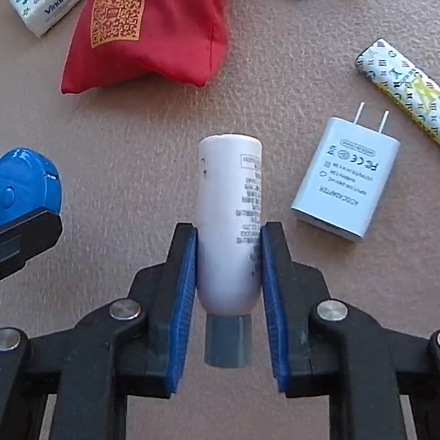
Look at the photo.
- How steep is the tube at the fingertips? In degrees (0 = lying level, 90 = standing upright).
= 11°
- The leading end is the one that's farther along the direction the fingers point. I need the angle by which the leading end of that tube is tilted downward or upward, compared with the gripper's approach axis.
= 62° upward
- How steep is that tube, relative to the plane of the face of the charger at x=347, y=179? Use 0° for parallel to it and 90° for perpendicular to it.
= 10°
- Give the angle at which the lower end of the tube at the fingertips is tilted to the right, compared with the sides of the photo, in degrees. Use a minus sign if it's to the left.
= 0
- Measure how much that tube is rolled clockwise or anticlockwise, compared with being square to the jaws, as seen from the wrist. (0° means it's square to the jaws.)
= 0°
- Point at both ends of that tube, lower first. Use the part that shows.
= x=228, y=367 and x=229, y=134
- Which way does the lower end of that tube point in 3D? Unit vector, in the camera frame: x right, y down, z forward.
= [0.00, 1.00, -0.01]
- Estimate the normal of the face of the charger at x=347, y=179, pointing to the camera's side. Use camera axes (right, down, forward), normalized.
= [-0.26, -0.18, -0.95]
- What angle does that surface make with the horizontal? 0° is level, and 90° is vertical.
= 2°
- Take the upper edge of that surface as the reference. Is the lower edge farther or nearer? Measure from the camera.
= nearer
